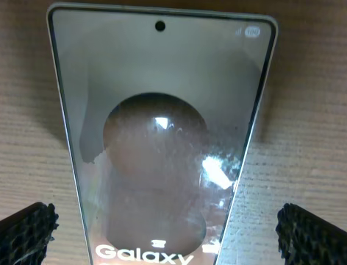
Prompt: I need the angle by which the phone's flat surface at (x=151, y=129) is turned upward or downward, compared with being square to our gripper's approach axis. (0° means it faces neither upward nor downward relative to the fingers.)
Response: Down by 4 degrees.

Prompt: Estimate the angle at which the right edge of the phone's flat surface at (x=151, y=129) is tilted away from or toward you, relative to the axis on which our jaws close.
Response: Toward by 2 degrees.

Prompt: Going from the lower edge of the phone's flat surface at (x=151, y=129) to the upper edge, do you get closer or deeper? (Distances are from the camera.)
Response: Closer.

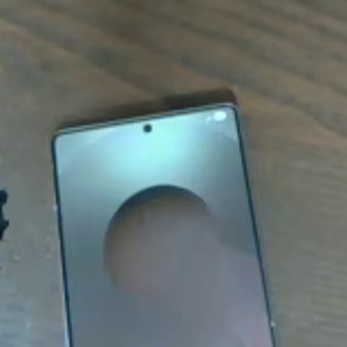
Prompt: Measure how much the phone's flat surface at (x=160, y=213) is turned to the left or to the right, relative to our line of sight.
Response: Right by 3 degrees.

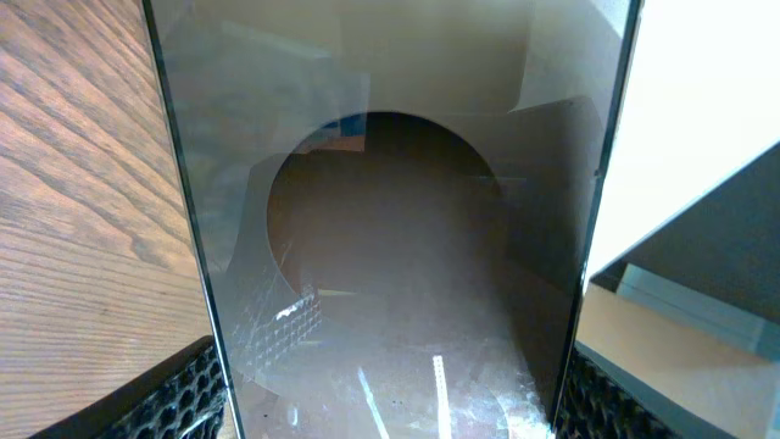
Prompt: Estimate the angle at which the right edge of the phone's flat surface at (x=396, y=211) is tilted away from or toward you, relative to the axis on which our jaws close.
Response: Toward by 2 degrees.

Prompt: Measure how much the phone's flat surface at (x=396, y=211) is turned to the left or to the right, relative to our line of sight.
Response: Left by 2 degrees.

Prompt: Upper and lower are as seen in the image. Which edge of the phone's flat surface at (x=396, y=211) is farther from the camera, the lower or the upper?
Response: Lower.

